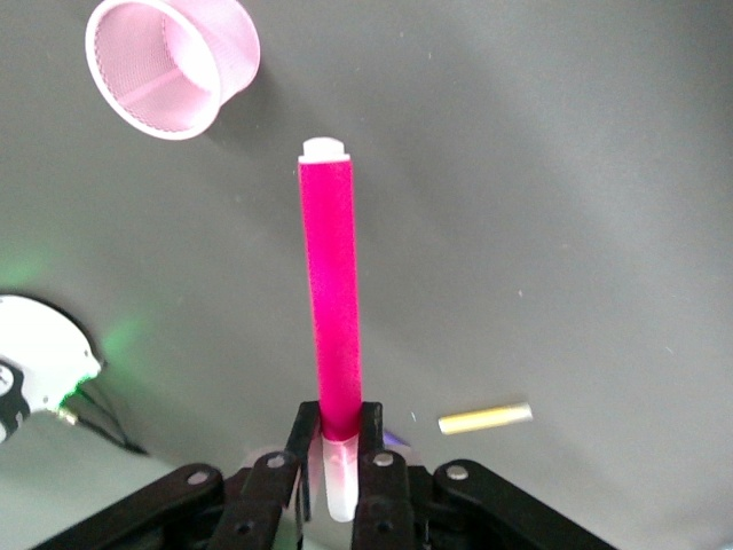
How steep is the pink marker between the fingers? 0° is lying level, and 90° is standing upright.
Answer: 19 deg
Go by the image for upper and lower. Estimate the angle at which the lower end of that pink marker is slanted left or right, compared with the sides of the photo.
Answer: right by 3 deg
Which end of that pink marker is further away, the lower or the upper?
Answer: the lower end
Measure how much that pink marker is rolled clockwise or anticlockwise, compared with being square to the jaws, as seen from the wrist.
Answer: 0 deg
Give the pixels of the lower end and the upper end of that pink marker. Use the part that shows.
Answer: <346, 520> and <324, 137>
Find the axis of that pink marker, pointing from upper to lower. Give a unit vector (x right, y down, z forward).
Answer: x=0.03, y=0.95, z=0.32
